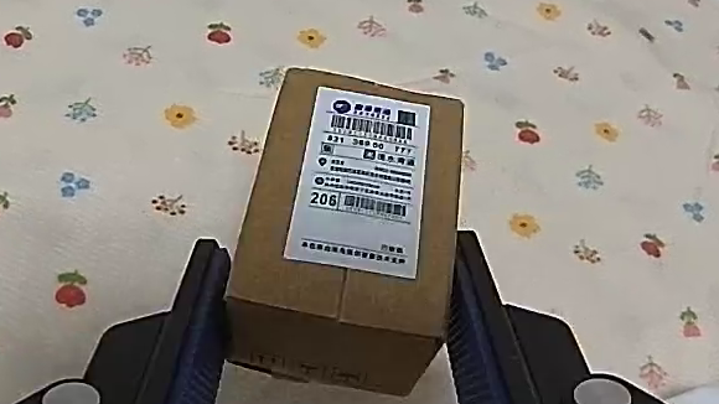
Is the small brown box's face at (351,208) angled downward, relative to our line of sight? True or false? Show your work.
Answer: Normal (right, down, forward): [0.14, -0.51, -0.85]
Result: false
